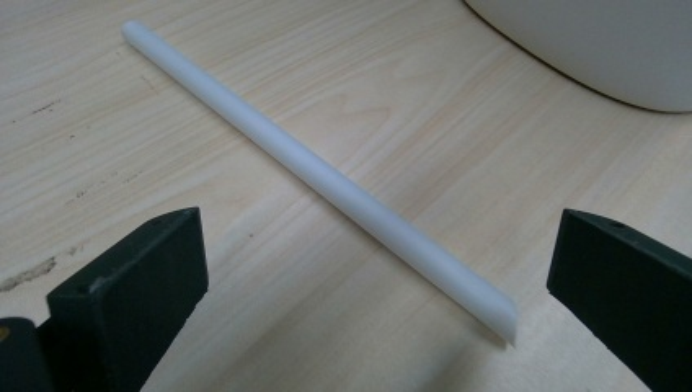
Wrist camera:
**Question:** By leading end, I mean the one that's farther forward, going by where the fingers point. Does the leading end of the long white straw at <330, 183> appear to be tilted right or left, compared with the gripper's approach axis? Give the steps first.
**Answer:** Ends: left <124, 24>; right <521, 331>
Axis, right to left (right, down, forward): (-0.75, -0.58, 0.33)
Fingers: (0.00, -0.32, 0.95)
Result: left

